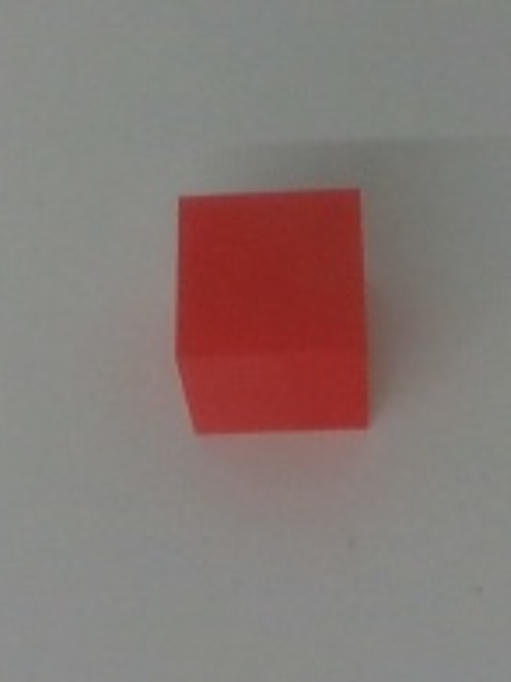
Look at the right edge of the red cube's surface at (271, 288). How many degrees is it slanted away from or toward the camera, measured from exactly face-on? Toward by 5°.
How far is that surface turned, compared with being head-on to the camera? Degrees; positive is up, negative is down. 31
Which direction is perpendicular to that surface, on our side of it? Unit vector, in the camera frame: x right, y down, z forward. [-0.09, -0.48, -0.87]
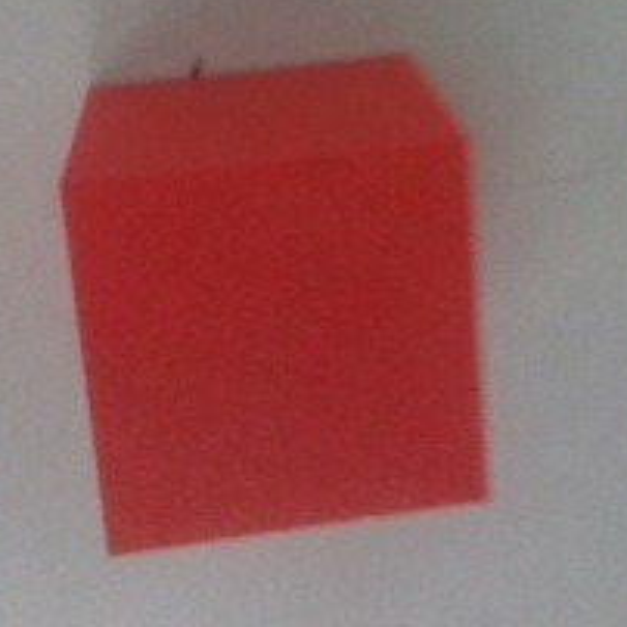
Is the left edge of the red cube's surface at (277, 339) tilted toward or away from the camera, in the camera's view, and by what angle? Toward by 8°.
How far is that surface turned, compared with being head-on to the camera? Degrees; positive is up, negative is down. -17
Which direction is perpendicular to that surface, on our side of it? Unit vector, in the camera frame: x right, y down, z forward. [0.15, 0.27, -0.95]
